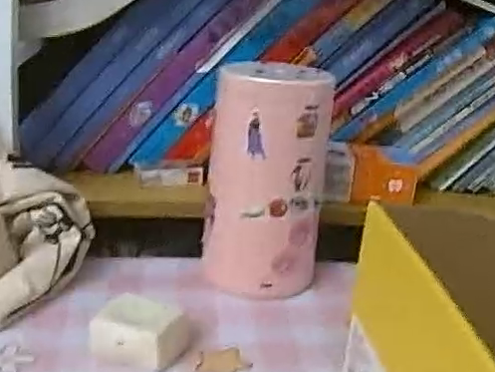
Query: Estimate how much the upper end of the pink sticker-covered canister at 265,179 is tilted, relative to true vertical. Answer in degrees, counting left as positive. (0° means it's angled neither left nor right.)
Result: 0
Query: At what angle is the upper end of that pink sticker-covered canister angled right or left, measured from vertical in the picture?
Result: Right by 6 degrees.
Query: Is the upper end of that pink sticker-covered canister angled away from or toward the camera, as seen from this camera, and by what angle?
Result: Toward the camera by 17 degrees.
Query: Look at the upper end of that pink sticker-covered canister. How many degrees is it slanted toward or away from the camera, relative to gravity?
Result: Away from the camera by 2 degrees.
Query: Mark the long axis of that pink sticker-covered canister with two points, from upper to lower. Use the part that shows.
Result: 279,60 and 254,298
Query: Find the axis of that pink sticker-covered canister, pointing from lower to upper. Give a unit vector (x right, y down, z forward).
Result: [0.08, -0.95, -0.29]
